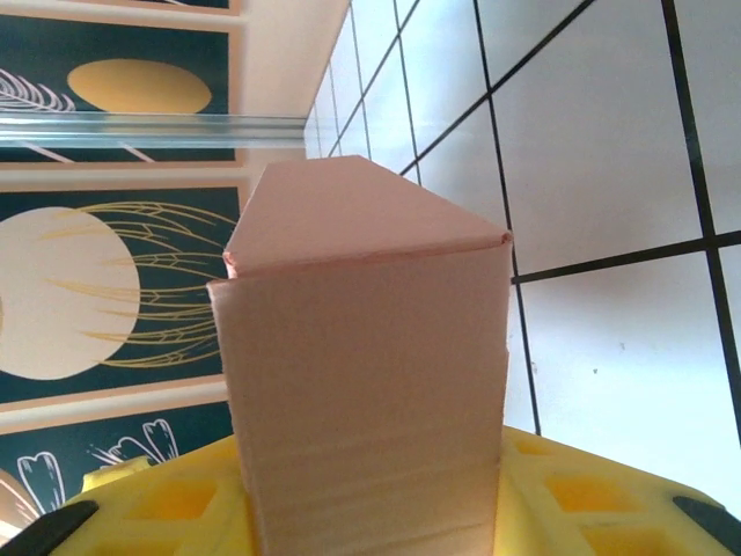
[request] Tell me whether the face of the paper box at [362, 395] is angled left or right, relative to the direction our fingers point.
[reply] Right
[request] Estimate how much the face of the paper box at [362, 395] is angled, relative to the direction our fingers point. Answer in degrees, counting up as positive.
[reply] 6
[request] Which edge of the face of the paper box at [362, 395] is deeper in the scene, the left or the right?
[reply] Right
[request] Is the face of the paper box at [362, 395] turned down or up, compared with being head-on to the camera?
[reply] Down
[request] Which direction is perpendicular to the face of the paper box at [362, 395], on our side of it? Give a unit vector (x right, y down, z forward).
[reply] [0.17, 0.33, -0.93]
